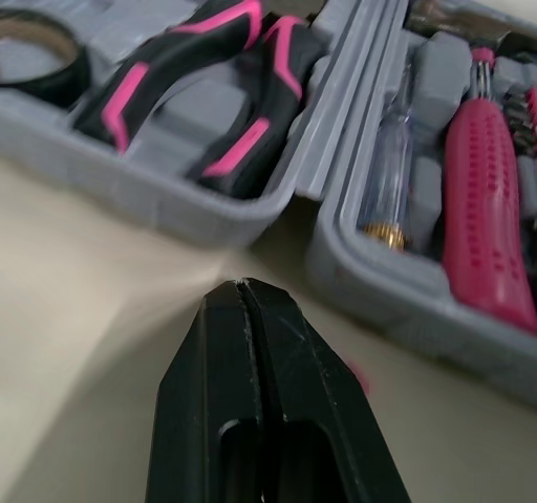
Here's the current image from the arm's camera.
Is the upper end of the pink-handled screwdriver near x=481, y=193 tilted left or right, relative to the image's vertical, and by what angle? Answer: left by 3°
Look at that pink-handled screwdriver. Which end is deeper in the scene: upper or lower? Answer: upper
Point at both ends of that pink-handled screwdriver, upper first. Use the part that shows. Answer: x=473, y=50 and x=489, y=329
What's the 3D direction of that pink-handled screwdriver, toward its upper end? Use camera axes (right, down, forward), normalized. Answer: (0.28, -0.70, 0.66)
